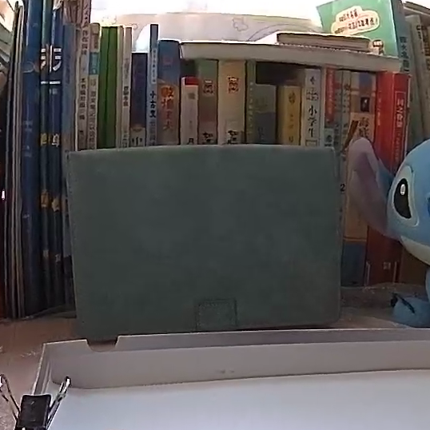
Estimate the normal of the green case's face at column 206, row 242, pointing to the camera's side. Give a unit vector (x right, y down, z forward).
x=0.21, y=-0.06, z=-0.98

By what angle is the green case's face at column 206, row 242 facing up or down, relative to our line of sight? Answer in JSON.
{"direction": "up", "degrees": 1}

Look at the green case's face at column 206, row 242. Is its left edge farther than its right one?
No.

